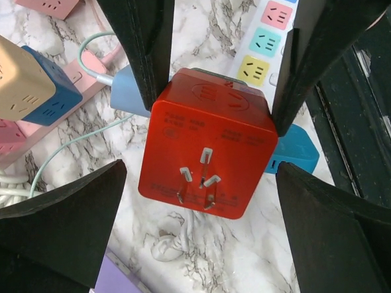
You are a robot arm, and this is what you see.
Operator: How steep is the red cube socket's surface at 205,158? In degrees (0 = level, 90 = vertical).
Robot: 36°
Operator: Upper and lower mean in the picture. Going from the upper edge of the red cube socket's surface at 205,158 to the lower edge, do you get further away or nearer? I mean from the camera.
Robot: Further away
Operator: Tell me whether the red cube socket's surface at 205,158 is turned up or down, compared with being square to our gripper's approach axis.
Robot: Up
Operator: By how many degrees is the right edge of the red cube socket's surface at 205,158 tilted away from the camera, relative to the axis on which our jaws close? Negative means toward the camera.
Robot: -3
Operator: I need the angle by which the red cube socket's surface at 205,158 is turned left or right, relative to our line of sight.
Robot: 6° left
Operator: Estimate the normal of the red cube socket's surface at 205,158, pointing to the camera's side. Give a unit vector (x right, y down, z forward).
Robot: (-0.12, 0.49, -0.86)
